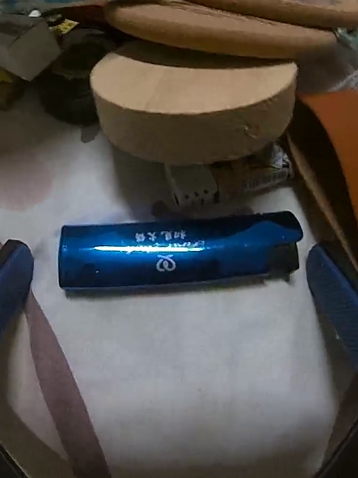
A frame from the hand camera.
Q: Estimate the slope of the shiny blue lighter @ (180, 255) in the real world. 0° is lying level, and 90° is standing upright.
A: 0°
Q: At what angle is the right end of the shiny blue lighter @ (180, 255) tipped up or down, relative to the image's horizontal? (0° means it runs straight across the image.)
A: 4° up
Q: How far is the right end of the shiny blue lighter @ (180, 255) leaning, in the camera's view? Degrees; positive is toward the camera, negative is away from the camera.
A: -7
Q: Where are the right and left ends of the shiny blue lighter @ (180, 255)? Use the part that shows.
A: (304, 242) and (56, 258)
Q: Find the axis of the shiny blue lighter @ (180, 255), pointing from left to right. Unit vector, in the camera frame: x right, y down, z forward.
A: x=0.99, y=-0.06, z=0.10
